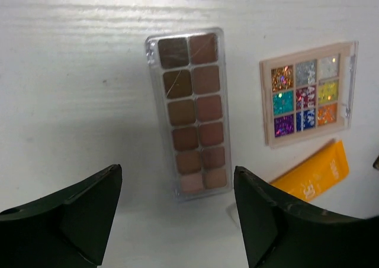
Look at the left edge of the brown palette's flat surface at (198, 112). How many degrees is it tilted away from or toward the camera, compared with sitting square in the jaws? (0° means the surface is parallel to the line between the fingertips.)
Toward by 7 degrees.
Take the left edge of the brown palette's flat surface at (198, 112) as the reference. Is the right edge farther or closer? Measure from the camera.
Farther.
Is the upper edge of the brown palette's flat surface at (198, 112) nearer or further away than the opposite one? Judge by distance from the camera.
Nearer.
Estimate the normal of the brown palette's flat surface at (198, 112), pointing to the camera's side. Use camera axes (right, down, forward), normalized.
[0.13, 0.35, -0.93]
